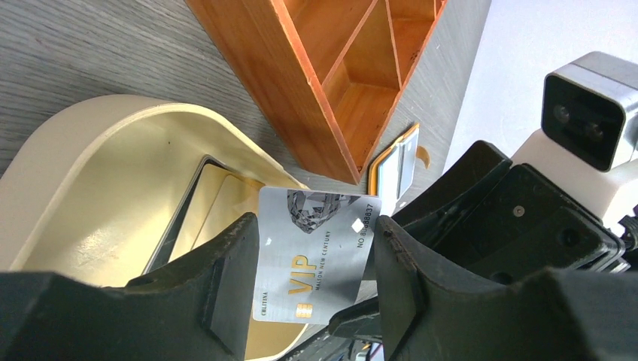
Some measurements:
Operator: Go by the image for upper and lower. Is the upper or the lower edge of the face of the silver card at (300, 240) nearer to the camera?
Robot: Upper
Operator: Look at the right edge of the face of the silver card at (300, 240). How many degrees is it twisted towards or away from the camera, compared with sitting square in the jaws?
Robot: Away by 2°
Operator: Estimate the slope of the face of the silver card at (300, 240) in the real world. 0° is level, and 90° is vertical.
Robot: 55°
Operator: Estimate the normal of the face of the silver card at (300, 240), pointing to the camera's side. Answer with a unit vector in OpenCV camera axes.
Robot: x=0.03, y=0.39, z=-0.92
